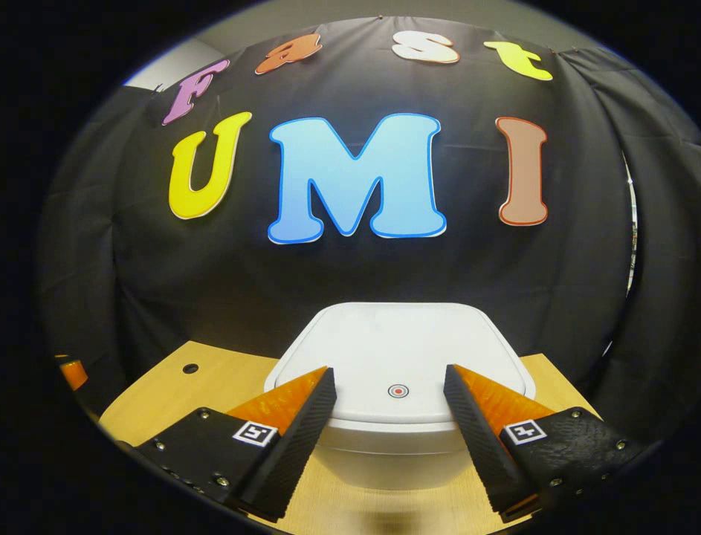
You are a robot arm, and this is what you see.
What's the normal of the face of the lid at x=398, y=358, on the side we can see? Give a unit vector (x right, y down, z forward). (-0.07, -0.96, -0.28)
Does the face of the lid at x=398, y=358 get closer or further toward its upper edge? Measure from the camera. further
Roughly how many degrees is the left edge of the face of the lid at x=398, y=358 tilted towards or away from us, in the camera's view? 0 degrees
